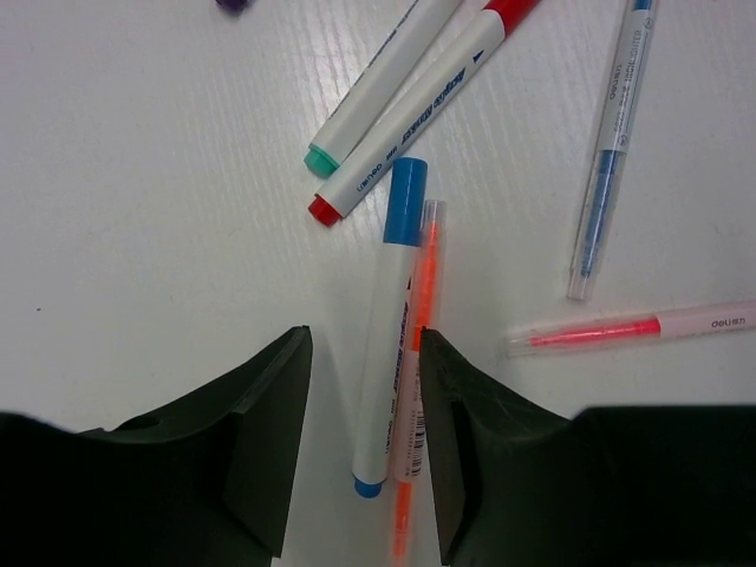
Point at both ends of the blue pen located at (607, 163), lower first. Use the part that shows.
(576, 299) and (645, 0)
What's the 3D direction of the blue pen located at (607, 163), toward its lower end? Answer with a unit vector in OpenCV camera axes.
[-0.20, 0.98, 0.07]
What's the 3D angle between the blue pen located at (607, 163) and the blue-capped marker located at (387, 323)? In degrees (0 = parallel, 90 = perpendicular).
4°
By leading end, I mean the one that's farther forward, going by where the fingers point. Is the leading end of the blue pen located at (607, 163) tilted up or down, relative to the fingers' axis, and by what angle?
44° up
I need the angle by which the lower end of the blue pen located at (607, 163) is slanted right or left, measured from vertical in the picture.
13° left
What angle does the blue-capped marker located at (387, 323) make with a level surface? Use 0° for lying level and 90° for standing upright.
2°
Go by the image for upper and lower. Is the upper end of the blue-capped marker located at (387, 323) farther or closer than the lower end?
Closer
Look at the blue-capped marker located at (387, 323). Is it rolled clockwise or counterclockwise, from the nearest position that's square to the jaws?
Clockwise
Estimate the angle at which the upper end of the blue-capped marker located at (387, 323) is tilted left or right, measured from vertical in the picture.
8° right
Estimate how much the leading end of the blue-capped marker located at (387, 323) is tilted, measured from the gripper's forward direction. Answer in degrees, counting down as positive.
-46
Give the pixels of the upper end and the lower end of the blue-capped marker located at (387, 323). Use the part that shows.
(410, 158) and (364, 497)
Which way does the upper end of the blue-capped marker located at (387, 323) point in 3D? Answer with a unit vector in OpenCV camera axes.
[0.13, -0.99, -0.10]
